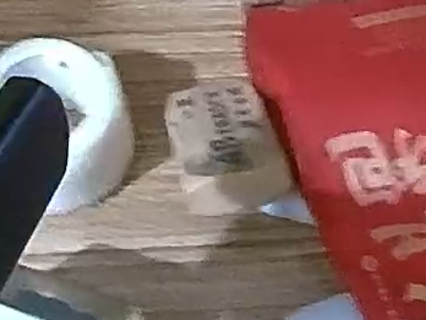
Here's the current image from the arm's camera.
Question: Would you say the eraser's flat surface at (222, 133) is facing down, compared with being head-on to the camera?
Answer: no

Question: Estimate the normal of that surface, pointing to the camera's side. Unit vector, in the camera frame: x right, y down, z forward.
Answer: x=-0.17, y=-0.76, z=-0.63

